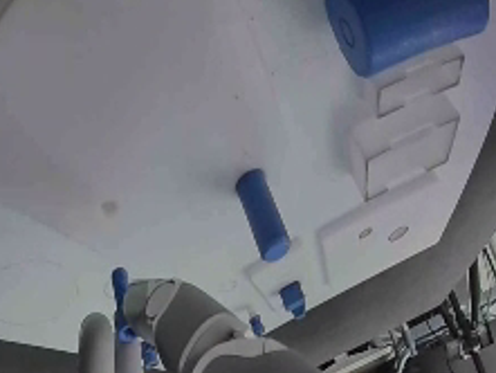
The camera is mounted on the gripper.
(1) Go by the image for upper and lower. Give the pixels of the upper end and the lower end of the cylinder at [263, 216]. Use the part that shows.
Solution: [246, 173] and [280, 258]
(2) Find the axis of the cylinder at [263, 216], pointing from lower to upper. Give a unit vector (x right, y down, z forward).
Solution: x=-0.37, y=-0.73, z=0.58
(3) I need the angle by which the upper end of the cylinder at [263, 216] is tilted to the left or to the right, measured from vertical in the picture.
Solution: 22 degrees left
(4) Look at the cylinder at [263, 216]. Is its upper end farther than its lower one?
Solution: yes
